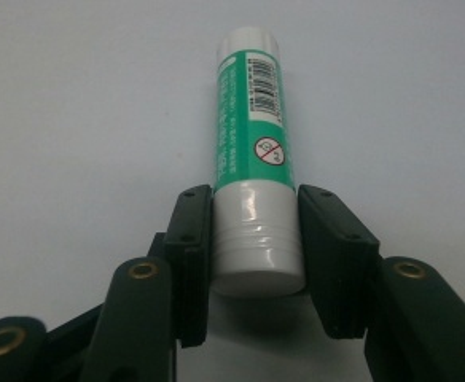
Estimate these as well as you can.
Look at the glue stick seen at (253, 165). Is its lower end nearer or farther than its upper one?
nearer
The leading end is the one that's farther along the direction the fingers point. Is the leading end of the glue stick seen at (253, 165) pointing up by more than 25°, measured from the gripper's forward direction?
yes
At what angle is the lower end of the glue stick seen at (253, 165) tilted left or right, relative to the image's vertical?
2° right
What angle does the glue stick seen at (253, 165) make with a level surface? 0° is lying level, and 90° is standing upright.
5°
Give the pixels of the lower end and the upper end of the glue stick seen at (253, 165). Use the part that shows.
(256, 296) and (249, 27)
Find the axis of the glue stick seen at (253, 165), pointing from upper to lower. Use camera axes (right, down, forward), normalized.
(-0.01, 0.89, -0.46)
